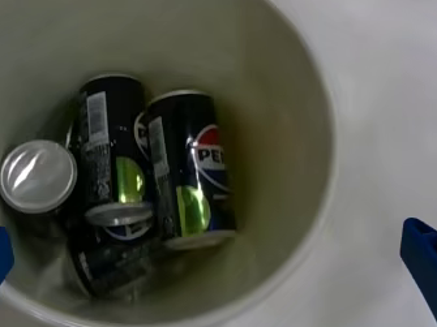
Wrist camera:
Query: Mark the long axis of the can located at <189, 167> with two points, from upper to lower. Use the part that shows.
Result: <177, 91> and <202, 246>
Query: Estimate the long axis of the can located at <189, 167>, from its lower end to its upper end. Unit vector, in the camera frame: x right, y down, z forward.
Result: [-0.18, -0.92, 0.35]
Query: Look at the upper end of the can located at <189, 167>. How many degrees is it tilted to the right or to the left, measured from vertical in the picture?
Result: 9° left
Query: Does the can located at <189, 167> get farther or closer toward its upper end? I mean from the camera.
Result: farther
